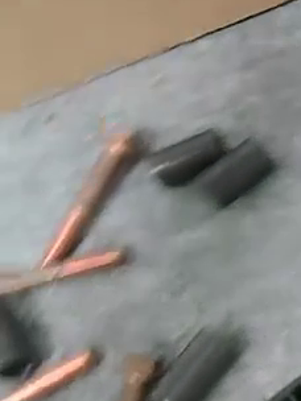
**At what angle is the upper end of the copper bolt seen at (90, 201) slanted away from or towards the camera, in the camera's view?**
Away by 2°

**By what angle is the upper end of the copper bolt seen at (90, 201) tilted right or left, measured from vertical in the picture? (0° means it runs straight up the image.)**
Right by 31°

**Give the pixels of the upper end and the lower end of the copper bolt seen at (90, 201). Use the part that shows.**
(130, 134) and (48, 270)

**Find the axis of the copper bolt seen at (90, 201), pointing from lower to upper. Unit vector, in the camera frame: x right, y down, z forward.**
[0.49, -0.87, 0.07]

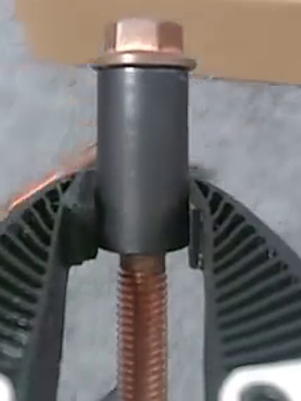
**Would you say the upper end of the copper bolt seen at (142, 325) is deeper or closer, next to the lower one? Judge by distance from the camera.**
Closer

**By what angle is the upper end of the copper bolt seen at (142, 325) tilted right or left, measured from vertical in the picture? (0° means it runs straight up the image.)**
Right by 1°

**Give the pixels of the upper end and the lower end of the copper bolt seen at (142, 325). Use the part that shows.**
(143, 256) and (141, 400)

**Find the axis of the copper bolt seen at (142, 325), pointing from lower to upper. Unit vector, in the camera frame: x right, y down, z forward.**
[0.01, -0.98, -0.22]

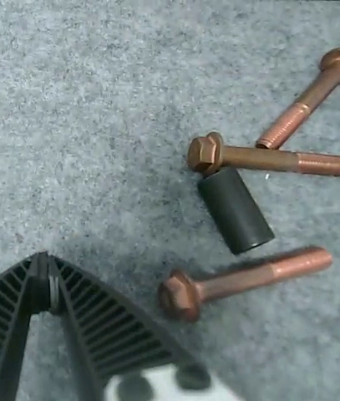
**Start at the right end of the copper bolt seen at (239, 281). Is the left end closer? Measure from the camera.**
Yep

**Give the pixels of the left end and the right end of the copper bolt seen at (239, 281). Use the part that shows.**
(159, 304) and (330, 254)

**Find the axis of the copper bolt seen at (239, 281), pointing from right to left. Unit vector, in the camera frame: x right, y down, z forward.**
[-0.86, 0.19, -0.48]

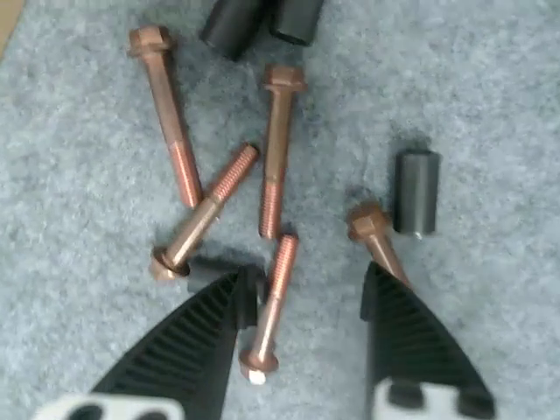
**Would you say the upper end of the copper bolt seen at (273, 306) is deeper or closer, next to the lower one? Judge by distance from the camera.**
Closer

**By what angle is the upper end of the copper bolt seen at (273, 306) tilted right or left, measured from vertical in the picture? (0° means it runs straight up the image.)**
Right by 14°

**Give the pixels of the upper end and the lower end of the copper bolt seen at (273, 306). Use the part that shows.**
(291, 235) and (253, 383)

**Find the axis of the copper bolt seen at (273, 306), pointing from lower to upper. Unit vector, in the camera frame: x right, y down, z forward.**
[0.24, -0.95, -0.21]

